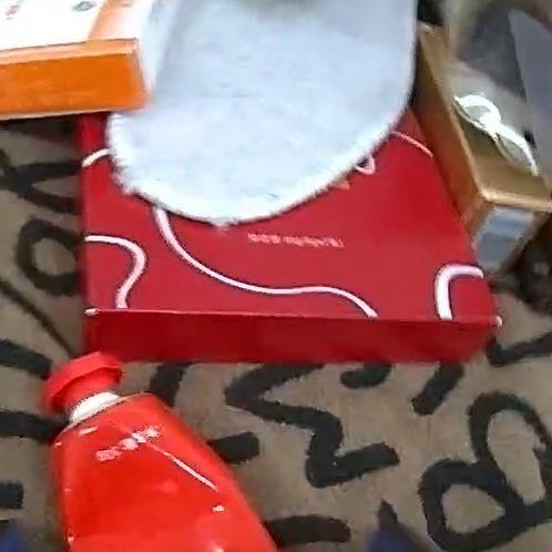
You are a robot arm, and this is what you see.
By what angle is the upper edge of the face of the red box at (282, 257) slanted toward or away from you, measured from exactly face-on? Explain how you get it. Normal (right, down, forward): x=0.25, y=-0.62, z=-0.74
Result: Away by 41 degrees
